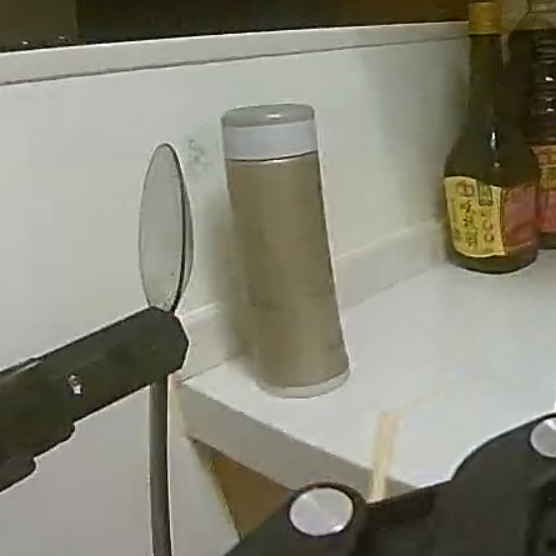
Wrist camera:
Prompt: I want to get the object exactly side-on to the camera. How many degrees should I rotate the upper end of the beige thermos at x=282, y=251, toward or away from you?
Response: turn it away from me by 16 degrees

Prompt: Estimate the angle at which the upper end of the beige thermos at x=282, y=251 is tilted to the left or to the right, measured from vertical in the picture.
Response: left by 7 degrees

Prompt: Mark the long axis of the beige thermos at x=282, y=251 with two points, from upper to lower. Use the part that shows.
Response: x=271, y=104 and x=304, y=396

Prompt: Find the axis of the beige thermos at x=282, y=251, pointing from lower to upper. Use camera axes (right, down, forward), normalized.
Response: x=-0.11, y=-0.95, z=-0.30

